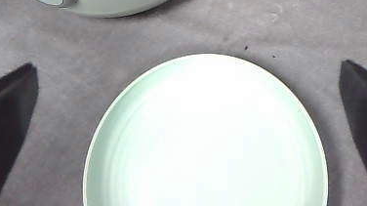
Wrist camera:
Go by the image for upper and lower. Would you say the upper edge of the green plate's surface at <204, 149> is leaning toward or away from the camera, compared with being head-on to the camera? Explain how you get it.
Normal (right, down, forward): x=-0.18, y=-0.29, z=-0.94
Result: Away
